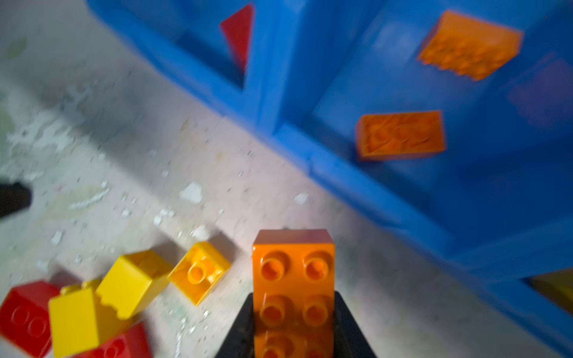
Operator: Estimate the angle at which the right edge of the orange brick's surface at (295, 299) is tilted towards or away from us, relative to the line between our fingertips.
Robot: 2° away.
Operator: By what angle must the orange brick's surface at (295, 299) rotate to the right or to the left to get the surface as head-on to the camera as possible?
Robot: Turn it 4° left.
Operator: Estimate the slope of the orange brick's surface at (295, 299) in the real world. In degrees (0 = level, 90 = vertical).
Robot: 8°.
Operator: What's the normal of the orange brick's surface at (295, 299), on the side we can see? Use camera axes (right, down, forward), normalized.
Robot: (0.03, -0.06, -1.00)
